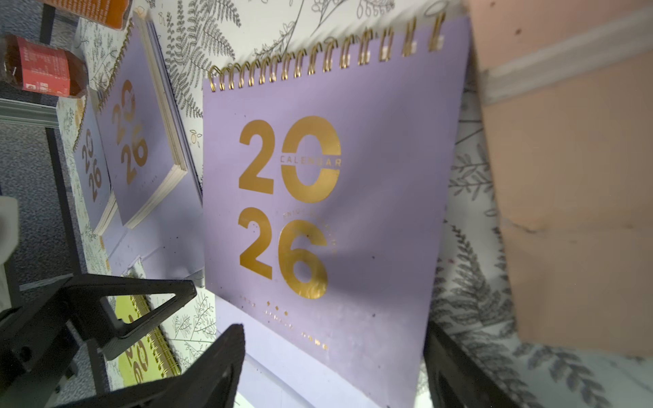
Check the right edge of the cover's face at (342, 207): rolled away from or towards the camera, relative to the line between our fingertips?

towards

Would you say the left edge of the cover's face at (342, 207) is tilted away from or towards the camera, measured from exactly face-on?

away

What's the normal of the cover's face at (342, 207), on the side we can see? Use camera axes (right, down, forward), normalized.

x=-0.55, y=0.10, z=-0.83

